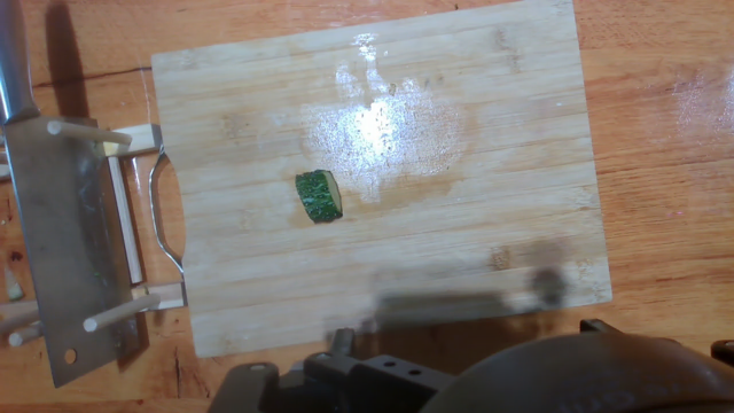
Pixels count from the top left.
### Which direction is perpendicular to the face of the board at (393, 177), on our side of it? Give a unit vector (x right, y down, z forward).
[-0.03, 0.04, -1.00]

